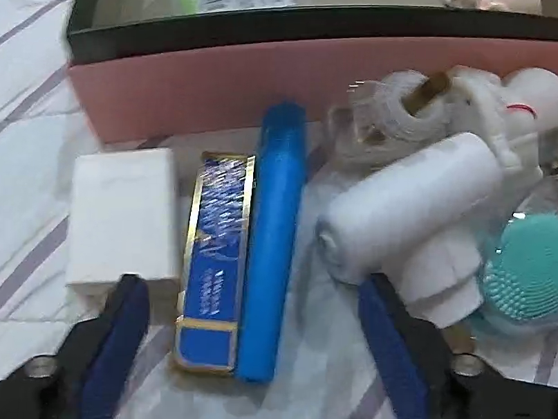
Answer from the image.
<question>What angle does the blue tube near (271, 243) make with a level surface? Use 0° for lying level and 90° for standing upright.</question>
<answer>3°</answer>
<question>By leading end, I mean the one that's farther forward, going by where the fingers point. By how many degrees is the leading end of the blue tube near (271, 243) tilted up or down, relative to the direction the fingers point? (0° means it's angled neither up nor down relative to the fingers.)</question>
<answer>up by 47°</answer>
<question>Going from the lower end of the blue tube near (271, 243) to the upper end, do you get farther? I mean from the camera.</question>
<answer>yes</answer>
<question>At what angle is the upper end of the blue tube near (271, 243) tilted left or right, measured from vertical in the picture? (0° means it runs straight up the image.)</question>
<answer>right by 7°</answer>
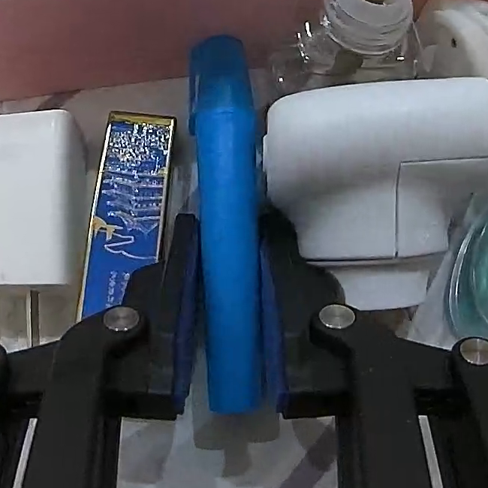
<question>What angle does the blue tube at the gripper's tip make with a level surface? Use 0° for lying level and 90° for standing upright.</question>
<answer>8°</answer>
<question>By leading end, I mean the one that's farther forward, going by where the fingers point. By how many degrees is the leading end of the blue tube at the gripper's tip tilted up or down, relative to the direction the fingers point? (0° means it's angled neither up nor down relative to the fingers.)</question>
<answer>up by 52°</answer>
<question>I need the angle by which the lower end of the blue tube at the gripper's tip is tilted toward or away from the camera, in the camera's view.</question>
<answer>toward by 10°</answer>
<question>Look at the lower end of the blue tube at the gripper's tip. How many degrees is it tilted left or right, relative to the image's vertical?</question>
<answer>right by 3°</answer>
